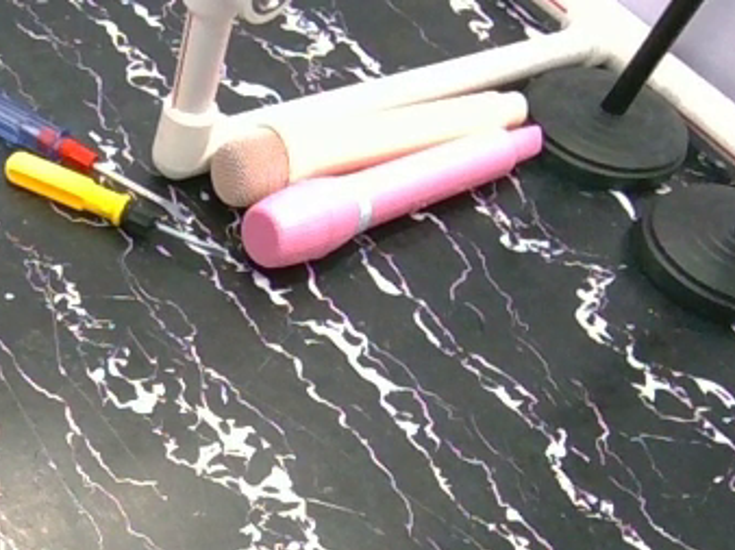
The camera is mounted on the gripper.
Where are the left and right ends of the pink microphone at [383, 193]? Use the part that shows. [244, 246] and [541, 134]
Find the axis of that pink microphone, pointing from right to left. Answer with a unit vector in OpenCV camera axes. [-0.64, 0.26, -0.72]
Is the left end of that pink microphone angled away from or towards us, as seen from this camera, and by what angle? 49° towards
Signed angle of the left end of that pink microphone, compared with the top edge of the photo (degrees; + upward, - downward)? -21
